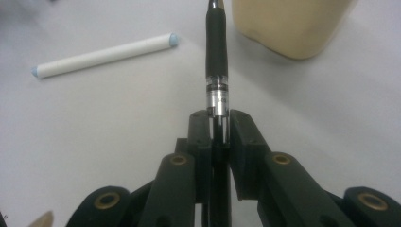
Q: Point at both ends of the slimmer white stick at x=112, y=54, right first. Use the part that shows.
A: x=177, y=38 and x=32, y=73
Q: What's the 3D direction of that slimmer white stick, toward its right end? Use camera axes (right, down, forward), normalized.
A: (0.98, -0.20, -0.06)
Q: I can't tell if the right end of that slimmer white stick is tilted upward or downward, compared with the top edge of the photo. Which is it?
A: upward
